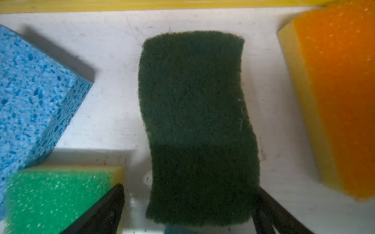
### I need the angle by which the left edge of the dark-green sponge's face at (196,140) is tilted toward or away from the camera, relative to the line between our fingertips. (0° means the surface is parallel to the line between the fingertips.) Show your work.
Normal (right, down, forward): x=-0.10, y=-0.05, z=-0.99
Line between the fingertips: x=1.00, y=0.00, z=0.01
Result: away from the camera by 7°

